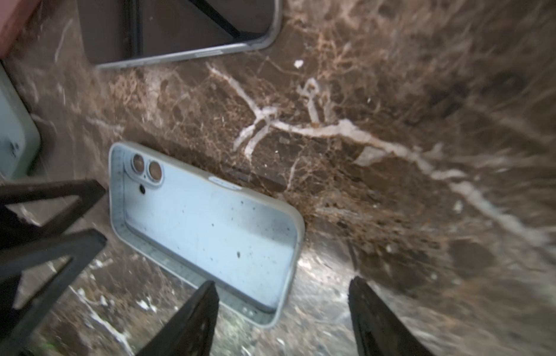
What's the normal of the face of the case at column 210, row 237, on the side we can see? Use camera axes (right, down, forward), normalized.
x=-0.38, y=0.18, z=-0.91
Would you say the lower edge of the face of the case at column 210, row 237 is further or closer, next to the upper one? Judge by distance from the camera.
further
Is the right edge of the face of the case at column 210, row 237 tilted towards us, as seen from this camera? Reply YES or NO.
YES
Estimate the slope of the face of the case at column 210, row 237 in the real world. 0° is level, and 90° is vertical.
1°
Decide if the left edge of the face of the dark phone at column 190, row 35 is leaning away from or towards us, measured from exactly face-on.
away
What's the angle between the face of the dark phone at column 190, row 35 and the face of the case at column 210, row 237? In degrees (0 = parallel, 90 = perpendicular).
3°
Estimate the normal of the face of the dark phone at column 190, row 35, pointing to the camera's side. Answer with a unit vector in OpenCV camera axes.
x=-0.37, y=0.14, z=-0.92
